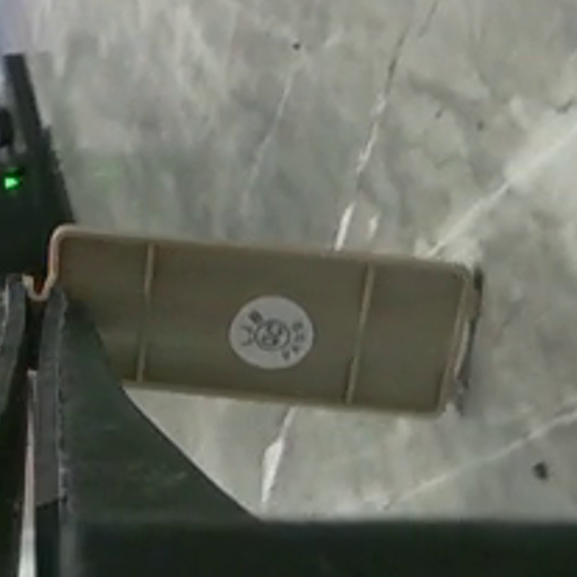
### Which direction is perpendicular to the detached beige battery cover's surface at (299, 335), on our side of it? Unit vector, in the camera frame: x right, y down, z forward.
x=0.04, y=0.39, z=-0.92

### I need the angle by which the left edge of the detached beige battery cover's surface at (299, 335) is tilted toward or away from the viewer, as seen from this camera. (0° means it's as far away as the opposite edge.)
Toward by 3 degrees.

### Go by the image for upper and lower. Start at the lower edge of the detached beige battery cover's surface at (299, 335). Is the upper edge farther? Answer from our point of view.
No.

